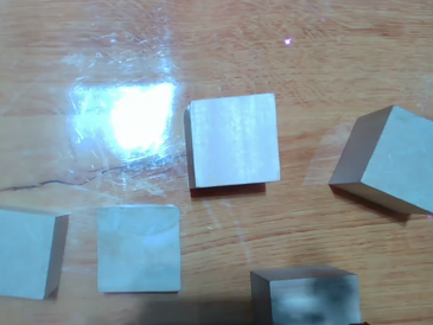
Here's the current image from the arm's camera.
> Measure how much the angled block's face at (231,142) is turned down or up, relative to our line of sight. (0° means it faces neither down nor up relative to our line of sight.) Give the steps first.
Normal (right, down, forward): [0.12, -0.07, -0.99]
Result: up by 6 deg
